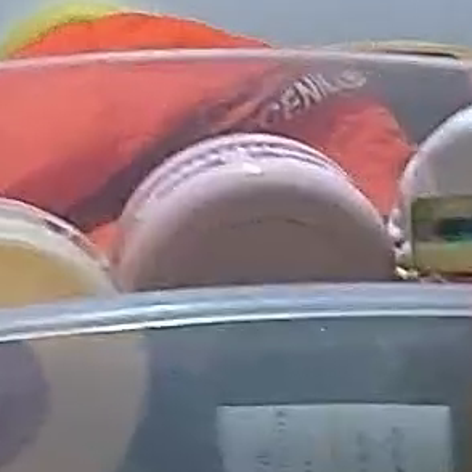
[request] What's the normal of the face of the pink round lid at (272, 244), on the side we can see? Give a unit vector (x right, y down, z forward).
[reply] x=0.11, y=0.19, z=-0.97
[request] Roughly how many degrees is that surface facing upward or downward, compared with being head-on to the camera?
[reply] Down by 12°.
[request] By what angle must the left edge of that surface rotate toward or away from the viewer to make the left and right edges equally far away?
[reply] Turn it away from the viewer by 9°.
